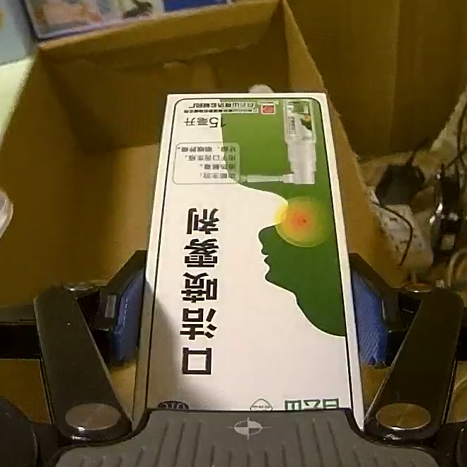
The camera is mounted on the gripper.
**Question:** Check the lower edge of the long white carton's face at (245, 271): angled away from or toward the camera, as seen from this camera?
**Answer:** toward

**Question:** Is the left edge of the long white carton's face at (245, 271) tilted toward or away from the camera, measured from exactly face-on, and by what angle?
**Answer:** 0°

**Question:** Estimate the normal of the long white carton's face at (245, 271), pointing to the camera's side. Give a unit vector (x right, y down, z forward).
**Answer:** (-0.02, -0.53, -0.85)

